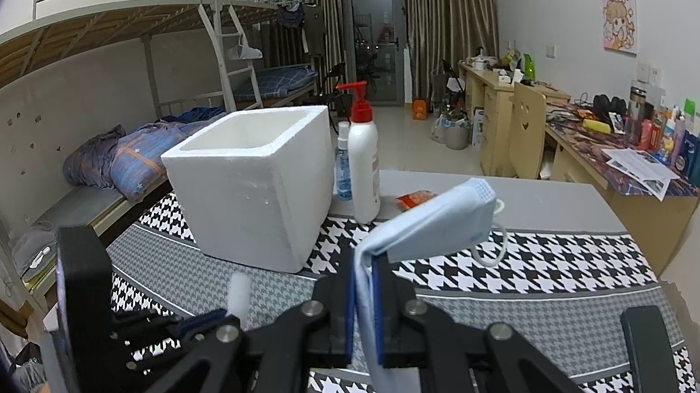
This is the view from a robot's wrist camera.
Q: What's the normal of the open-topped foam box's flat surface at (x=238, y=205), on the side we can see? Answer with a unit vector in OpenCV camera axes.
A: x=-0.22, y=0.54, z=-0.82
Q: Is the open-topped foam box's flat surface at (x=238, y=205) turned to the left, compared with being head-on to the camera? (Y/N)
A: Y
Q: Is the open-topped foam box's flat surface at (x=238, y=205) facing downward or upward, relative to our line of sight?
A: down
